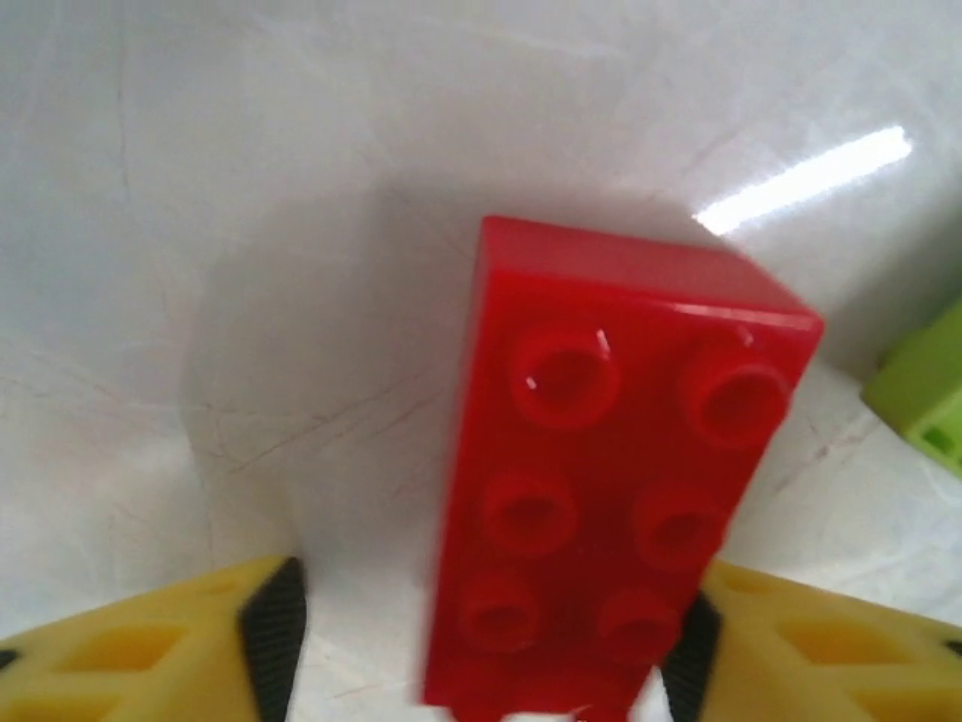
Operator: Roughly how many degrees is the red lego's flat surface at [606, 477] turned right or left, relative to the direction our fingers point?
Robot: 0 degrees.
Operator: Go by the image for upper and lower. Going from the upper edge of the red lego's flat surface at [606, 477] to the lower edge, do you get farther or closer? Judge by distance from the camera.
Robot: Farther.
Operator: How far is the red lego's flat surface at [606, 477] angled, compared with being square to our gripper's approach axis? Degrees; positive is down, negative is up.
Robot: 1
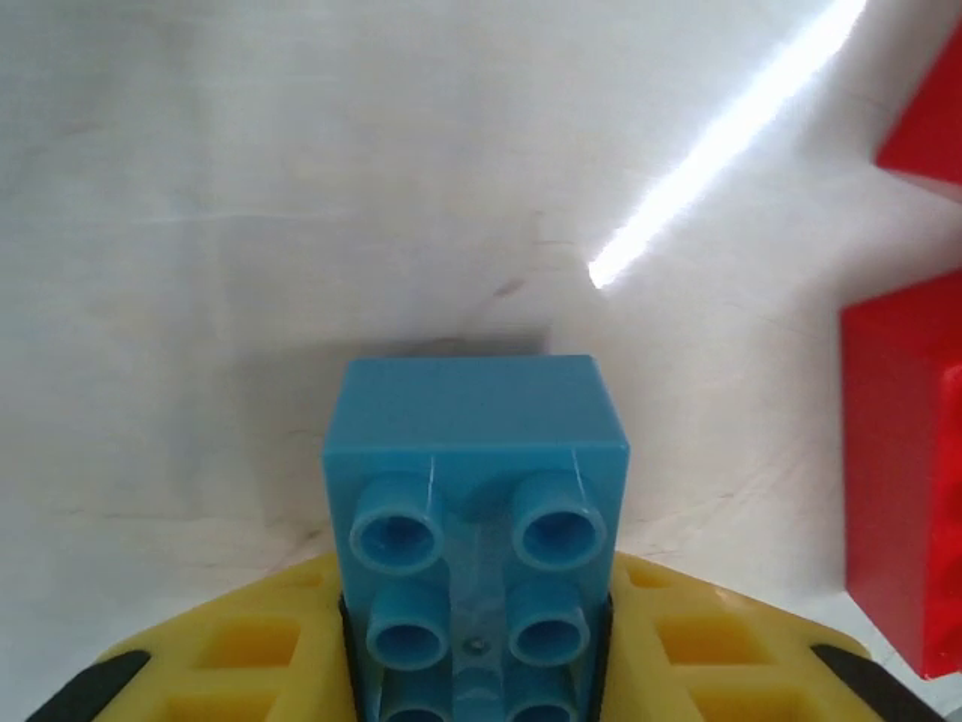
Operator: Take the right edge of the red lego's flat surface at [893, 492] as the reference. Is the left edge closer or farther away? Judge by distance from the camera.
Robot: Farther away.
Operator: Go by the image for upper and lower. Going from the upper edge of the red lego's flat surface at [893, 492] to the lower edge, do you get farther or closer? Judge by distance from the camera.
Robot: Farther.
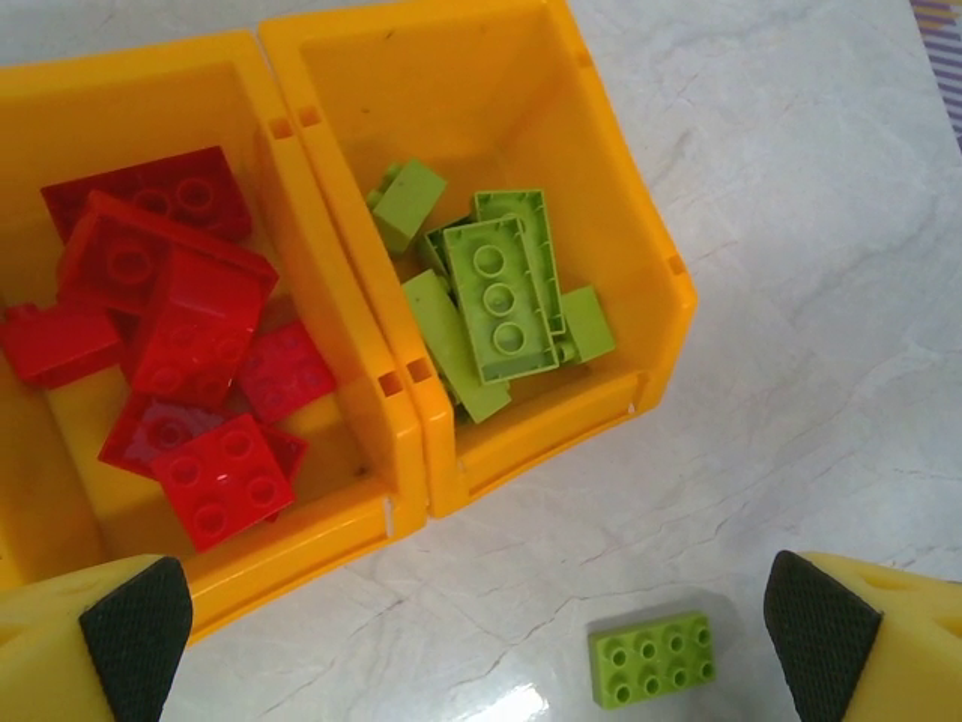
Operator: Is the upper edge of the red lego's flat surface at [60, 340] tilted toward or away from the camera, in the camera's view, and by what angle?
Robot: 11 degrees away from the camera.
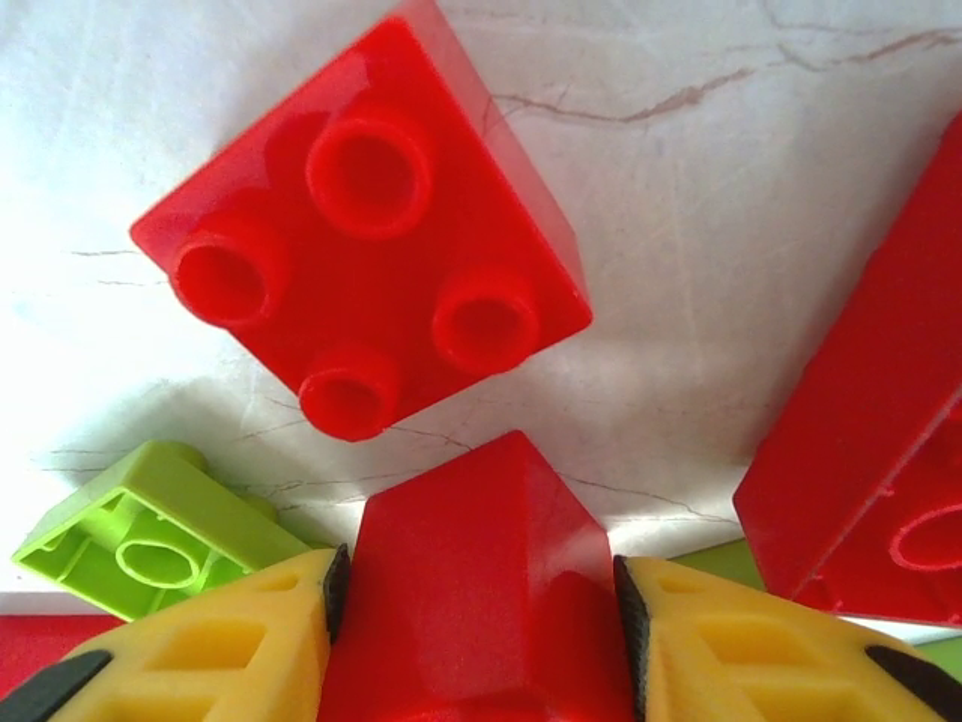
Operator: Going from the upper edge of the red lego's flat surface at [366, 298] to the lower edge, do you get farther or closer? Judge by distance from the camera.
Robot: Farther.
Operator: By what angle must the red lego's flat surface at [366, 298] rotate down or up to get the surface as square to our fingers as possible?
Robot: Turn it 8 degrees up.
